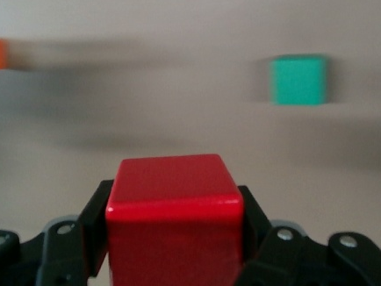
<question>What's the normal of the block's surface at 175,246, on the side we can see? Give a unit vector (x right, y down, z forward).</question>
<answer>(0.06, 0.37, -0.93)</answer>
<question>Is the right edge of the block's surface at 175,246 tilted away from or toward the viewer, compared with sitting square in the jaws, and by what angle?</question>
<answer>Away by 5 degrees</answer>
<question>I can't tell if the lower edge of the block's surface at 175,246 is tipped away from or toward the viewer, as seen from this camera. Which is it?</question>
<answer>Away</answer>
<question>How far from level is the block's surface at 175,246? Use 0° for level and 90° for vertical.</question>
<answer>26 degrees</answer>
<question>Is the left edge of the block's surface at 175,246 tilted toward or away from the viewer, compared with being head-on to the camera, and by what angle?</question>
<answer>Toward by 2 degrees</answer>
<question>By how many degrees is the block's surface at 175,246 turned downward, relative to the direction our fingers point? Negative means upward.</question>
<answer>4</answer>
